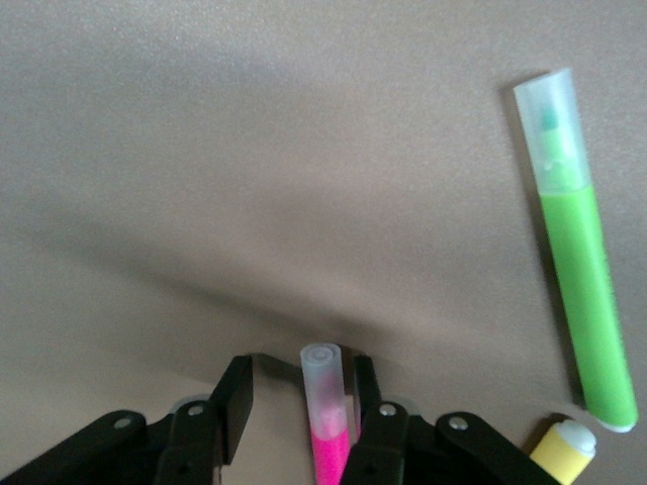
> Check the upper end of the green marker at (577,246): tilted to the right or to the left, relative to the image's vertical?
to the left
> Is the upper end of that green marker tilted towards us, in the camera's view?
yes
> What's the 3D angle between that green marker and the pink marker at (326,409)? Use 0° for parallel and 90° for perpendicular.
15 degrees
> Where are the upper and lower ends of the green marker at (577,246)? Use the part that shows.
(540,77) and (618,432)
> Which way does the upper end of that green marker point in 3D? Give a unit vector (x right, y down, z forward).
(-0.35, -0.91, -0.22)
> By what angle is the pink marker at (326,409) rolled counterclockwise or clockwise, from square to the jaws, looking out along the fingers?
counterclockwise by 5 degrees
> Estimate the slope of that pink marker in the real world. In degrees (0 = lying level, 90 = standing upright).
1 degree
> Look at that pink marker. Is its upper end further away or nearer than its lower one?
nearer
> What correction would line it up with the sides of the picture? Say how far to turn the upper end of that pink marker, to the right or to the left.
turn it to the right by 7 degrees
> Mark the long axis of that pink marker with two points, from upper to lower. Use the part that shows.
(317,343) and (335,484)
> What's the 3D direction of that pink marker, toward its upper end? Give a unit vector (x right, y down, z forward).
(-0.11, -0.94, -0.31)
